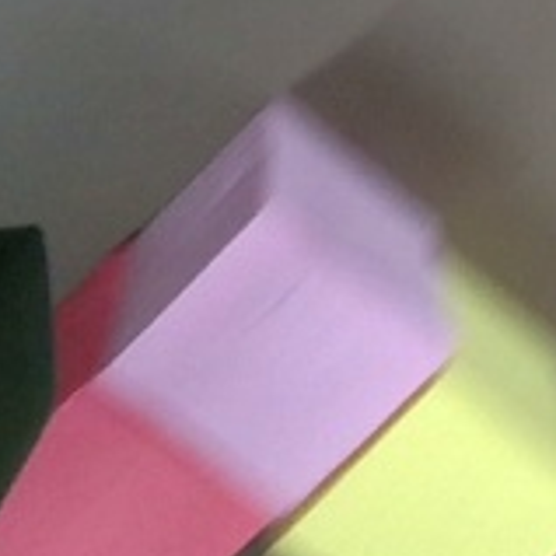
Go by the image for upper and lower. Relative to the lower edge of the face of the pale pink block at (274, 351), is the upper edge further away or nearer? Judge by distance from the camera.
nearer
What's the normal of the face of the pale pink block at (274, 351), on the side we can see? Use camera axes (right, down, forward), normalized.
[0.00, 0.54, -0.84]
